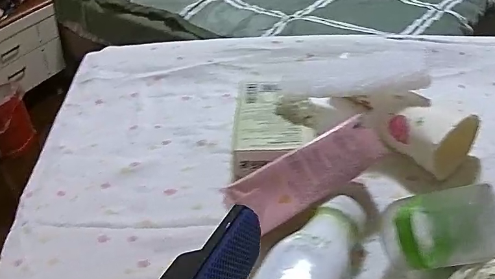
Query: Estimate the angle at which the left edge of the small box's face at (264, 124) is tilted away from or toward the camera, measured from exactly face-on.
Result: 6 degrees away
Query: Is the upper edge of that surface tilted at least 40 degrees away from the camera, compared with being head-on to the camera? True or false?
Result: True
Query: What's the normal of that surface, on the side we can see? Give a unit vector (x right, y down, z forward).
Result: (-0.10, -0.77, -0.63)
